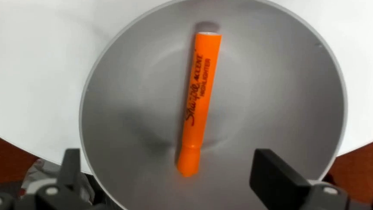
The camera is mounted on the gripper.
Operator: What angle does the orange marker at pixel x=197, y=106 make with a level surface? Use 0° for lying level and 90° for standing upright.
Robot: 2 degrees.
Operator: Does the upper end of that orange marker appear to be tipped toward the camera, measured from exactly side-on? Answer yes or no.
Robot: Yes.
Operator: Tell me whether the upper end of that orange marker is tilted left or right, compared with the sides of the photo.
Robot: Right.
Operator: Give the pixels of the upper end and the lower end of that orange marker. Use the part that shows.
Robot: x=208, y=32 and x=186, y=176
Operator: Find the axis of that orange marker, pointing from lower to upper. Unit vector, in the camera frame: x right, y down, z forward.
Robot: x=0.12, y=-0.94, z=-0.33
